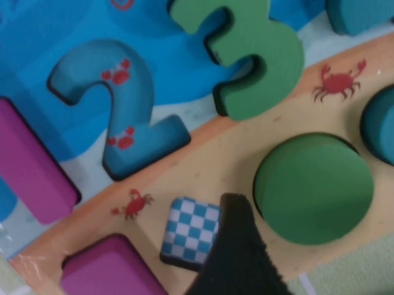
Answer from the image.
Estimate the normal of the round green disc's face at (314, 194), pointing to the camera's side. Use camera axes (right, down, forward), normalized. (0.04, 0.34, -0.94)
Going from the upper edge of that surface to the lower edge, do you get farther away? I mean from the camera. yep
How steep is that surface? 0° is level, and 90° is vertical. 4°
